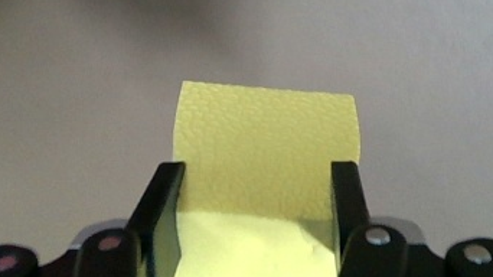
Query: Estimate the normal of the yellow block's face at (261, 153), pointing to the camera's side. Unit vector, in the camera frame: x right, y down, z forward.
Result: [0.06, -0.67, -0.74]
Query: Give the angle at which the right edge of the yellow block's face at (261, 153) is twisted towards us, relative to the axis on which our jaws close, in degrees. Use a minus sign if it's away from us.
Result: -7
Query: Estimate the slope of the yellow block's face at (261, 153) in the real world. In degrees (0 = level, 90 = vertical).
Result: 74°
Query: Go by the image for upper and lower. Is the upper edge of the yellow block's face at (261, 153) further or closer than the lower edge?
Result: further
